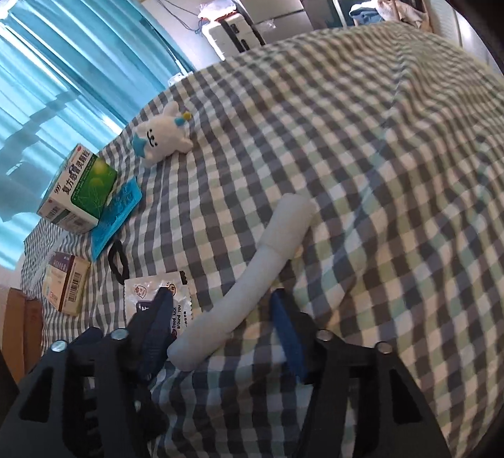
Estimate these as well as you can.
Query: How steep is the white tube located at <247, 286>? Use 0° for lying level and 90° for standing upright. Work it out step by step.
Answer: Ends: lower <179, 370>; upper <308, 196>
Axis, upper to lower (right, down, forward): x=-0.58, y=0.79, z=-0.19
Up: x=-0.37, y=-0.39, z=-0.85
Result: 4 degrees
